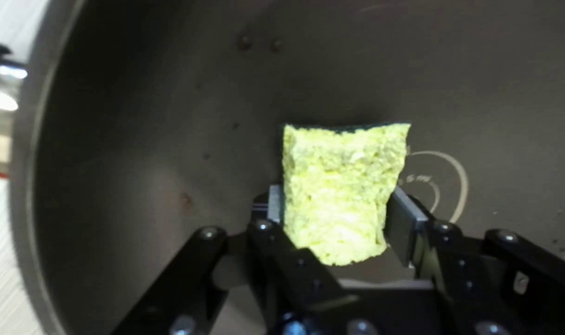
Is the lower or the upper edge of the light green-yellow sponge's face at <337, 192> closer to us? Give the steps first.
Normal (right, down, forward): (0.15, 0.30, -0.94)
Result: The upper edge

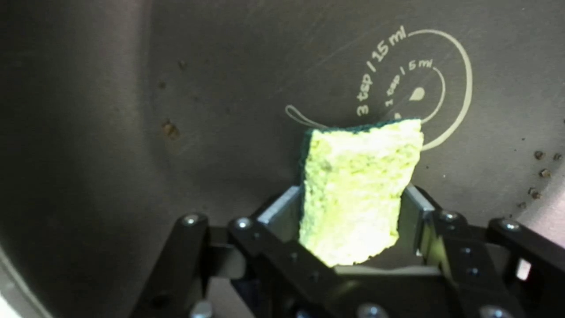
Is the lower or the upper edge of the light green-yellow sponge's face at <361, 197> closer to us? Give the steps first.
Normal (right, down, forward): (0.23, 0.39, -0.89)
Result: The upper edge

